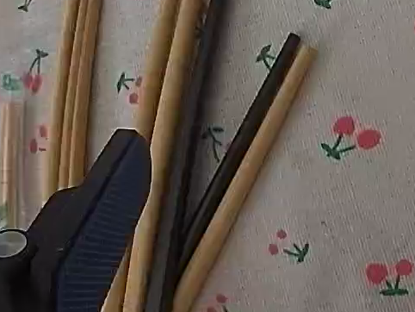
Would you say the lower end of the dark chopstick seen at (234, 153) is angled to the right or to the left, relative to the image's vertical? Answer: Left
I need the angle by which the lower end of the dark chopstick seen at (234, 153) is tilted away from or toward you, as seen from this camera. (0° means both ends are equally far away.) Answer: 7 degrees away
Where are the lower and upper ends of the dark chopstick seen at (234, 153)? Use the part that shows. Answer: (172, 272) and (297, 34)
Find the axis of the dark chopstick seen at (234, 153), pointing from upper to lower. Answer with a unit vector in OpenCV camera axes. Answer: (-0.46, 0.88, 0.14)
